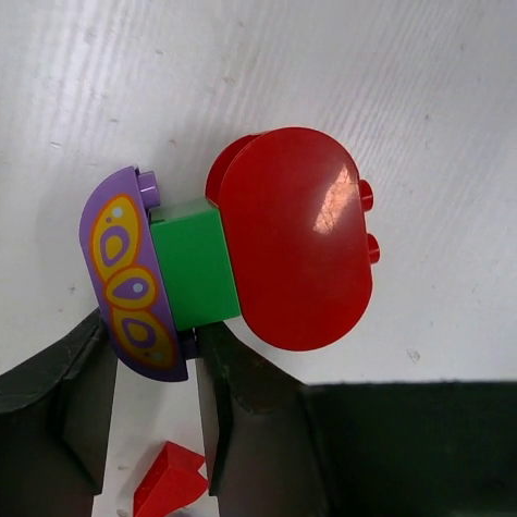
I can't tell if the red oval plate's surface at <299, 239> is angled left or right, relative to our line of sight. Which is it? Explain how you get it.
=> Normal (right, down, forward): (0.19, 0.25, -0.95)
Result: Right.
